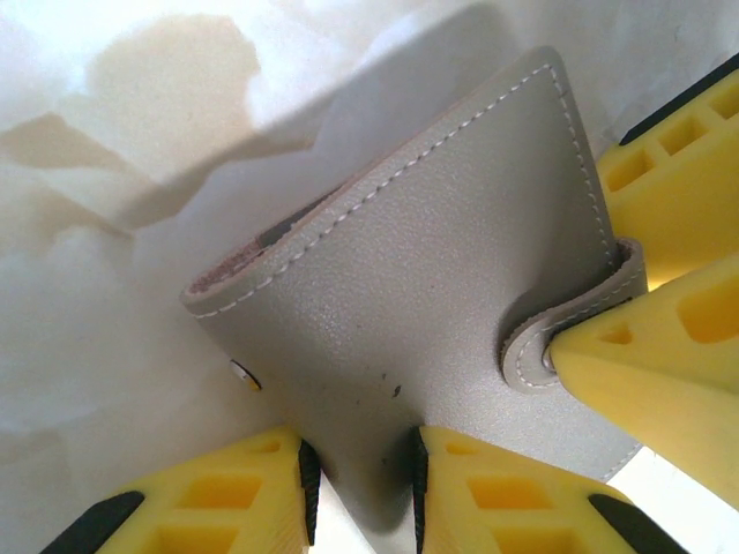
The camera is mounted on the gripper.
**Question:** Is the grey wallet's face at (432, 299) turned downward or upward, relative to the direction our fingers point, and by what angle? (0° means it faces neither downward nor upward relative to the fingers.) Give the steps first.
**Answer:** Normal (right, down, forward): (0.41, 0.26, -0.87)
Fingers: (-0.01, -0.43, 0.90)
Result: Up by 9°.

